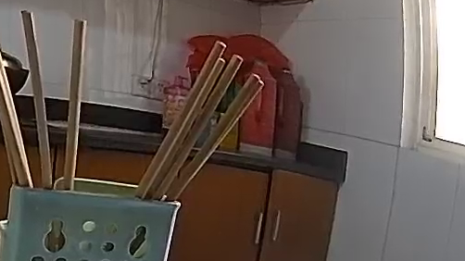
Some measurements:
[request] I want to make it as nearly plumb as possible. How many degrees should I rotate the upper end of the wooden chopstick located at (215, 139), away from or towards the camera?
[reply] turn it 1 degree away from the camera
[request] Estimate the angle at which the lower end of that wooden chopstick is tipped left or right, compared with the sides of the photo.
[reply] 36 degrees left
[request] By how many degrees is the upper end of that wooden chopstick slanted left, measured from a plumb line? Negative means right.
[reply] -29
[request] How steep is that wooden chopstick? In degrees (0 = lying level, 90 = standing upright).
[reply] 61 degrees
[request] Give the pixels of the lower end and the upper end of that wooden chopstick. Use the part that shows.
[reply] (168, 201) and (260, 77)
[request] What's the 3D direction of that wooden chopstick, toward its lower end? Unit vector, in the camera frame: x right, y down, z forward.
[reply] x=-0.62, y=0.78, z=-0.01
